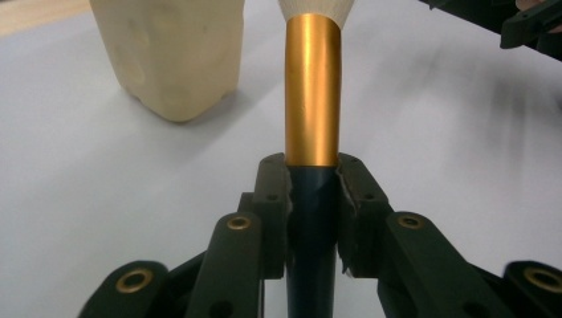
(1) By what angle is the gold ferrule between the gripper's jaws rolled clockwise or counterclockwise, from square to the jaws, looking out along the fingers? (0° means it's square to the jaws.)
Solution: 0°
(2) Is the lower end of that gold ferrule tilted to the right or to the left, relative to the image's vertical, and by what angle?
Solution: 0°
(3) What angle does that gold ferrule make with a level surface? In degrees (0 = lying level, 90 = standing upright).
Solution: 40°
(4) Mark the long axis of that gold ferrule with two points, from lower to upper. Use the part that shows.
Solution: (x=313, y=166) and (x=313, y=13)
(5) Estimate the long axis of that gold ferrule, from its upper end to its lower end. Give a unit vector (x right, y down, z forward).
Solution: [0.00, 1.00, 0.06]
